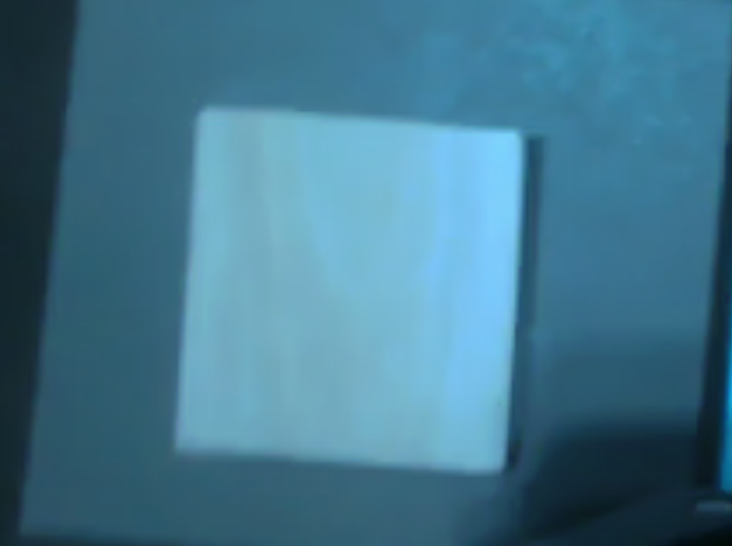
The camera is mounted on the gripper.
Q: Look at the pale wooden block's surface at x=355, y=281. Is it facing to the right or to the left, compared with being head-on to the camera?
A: to the left
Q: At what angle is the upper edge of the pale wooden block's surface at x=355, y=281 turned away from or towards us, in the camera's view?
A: 4 degrees towards us
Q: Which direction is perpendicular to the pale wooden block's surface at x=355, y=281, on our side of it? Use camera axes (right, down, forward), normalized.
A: x=-0.17, y=0.06, z=-0.98
